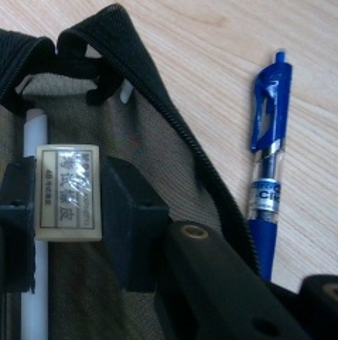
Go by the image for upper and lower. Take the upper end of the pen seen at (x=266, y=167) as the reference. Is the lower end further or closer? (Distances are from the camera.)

Closer

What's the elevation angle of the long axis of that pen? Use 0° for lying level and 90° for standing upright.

1°

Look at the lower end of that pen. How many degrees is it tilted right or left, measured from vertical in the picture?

3° left

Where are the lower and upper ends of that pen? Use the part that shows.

(x=260, y=279) and (x=272, y=53)

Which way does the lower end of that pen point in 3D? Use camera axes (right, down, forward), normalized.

(-0.12, 0.93, -0.34)

